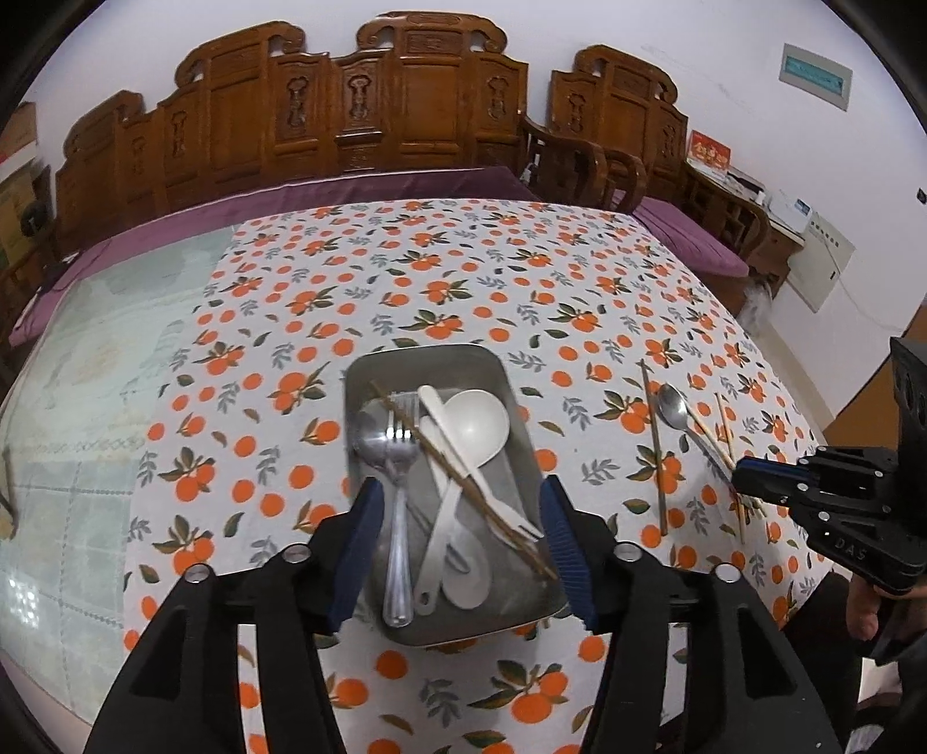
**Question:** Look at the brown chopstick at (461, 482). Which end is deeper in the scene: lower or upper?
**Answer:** The upper end

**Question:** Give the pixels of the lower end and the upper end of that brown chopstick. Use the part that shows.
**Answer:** (555, 578) and (372, 381)

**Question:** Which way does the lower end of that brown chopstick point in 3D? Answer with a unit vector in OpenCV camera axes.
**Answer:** [0.67, 0.65, -0.35]

